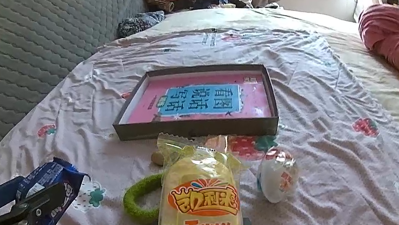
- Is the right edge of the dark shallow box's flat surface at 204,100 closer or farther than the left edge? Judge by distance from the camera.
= Closer.
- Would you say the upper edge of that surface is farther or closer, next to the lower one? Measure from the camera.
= Farther.
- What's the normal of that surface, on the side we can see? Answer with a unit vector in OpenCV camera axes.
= (-0.13, -0.81, -0.58)
